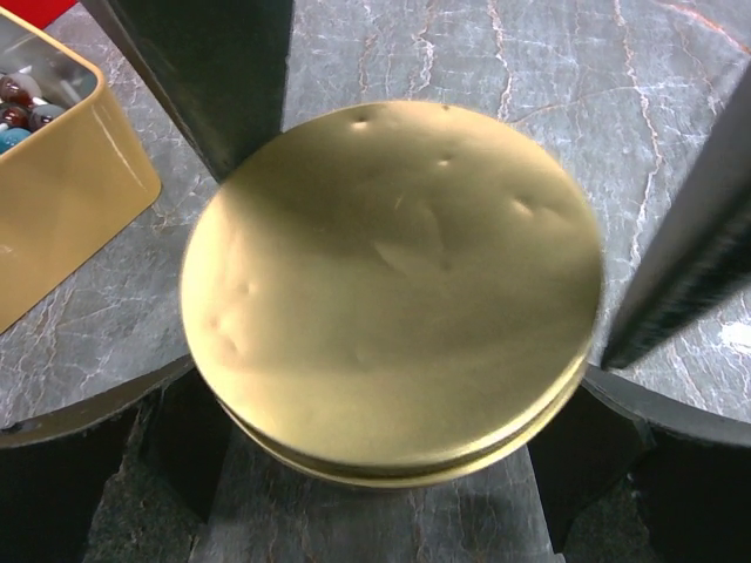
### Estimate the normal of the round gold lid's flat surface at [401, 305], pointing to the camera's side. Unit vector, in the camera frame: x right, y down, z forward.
(-0.09, -0.45, -0.89)

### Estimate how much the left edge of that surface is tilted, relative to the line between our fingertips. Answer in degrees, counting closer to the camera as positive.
-4

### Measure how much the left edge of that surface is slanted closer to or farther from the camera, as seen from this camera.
2 degrees farther from the camera

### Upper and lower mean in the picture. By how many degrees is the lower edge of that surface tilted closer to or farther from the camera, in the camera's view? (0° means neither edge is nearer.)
24 degrees closer to the camera

